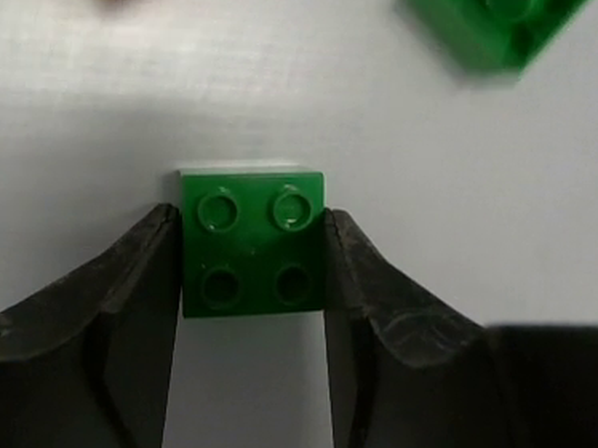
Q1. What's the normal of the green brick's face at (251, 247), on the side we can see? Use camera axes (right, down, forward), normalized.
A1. [0.18, 0.18, -0.97]

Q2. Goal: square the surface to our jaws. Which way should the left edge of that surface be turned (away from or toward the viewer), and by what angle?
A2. turn it 9° away from the viewer

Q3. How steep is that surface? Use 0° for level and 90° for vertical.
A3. 5°

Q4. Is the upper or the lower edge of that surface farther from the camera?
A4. lower

